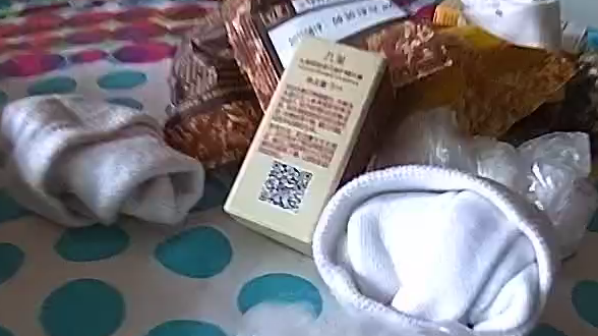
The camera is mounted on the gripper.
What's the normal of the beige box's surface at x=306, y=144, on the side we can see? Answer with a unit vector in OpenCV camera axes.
[-0.23, -0.31, -0.92]

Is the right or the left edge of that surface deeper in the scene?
The left edge.

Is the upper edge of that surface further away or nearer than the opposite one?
Further away.

